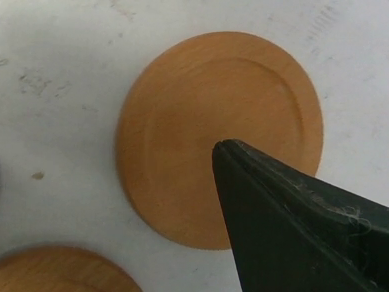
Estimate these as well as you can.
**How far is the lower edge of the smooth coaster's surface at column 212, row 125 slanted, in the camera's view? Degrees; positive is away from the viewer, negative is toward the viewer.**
11

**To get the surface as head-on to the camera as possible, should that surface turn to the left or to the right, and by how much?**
turn it to the left by 27°

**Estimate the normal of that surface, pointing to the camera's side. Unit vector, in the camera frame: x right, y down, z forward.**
[0.41, 0.22, -0.89]

